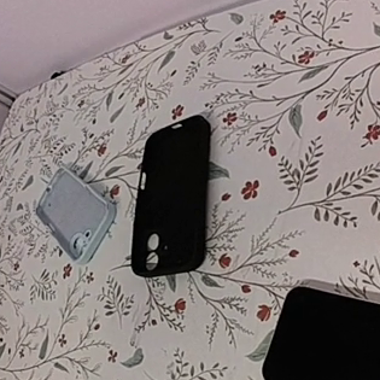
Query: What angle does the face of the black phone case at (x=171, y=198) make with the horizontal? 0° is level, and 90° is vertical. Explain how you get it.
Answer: Normal (right, down, forward): x=-0.64, y=-0.35, z=-0.69
Up: x=-0.61, y=-0.39, z=-0.70
Result: 3 degrees
